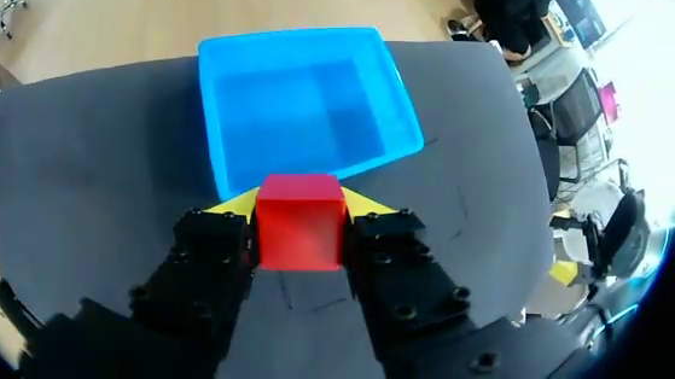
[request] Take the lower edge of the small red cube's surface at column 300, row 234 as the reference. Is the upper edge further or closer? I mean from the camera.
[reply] Closer.
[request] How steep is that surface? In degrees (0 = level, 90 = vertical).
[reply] 25 degrees.
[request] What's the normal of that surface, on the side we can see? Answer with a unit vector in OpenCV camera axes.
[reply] [0.17, 0.31, -0.94]
